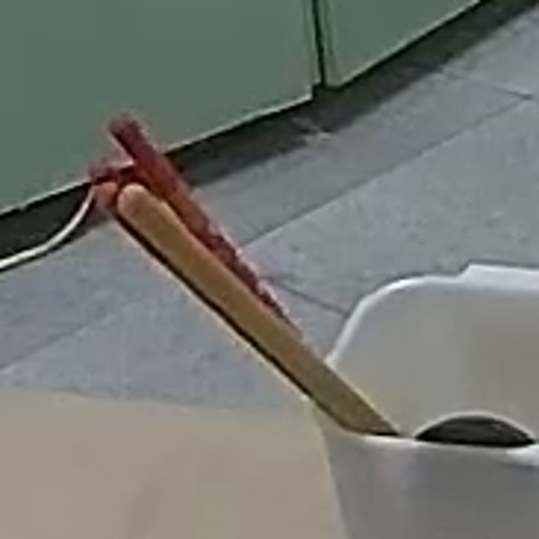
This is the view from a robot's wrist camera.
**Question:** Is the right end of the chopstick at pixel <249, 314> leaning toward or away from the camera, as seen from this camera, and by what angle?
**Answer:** 39° away

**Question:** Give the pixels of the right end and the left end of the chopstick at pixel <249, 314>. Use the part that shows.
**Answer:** <386, 444> and <114, 182>

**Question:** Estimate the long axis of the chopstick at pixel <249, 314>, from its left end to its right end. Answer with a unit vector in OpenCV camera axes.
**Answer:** [0.55, 0.56, 0.62]

